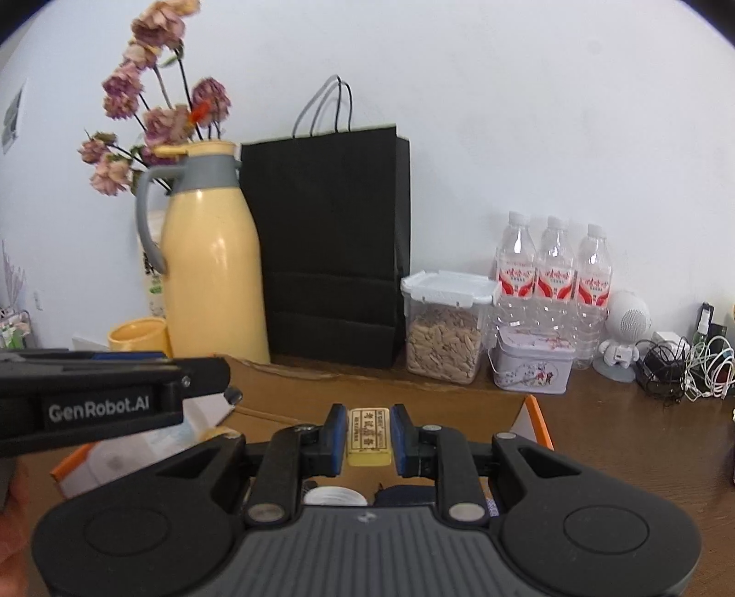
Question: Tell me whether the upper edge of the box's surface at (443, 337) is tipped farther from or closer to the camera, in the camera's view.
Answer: Closer

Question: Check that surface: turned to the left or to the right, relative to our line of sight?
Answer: Left

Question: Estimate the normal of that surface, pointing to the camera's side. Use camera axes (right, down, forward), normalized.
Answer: [-0.44, 0.24, -0.87]

